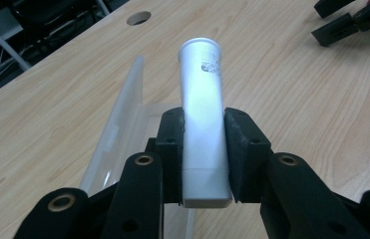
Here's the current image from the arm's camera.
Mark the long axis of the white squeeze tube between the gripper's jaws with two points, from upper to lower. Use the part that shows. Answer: (x=199, y=37) and (x=206, y=207)
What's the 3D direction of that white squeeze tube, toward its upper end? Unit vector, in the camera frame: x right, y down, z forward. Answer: x=0.00, y=-0.89, z=0.46
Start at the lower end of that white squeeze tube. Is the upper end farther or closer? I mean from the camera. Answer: farther
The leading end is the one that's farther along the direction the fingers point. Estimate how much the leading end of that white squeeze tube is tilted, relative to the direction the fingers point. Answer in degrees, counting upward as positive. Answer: 44
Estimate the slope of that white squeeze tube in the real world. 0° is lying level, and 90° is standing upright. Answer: 9°
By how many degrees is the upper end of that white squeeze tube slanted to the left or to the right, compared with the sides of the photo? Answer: 2° left
